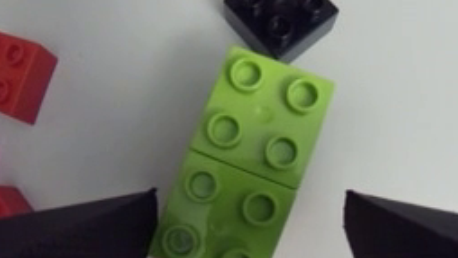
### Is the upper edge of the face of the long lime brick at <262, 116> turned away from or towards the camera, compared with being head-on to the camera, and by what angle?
10 degrees away

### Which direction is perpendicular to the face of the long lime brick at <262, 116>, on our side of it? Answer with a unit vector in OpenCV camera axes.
x=-0.09, y=-0.14, z=-0.99

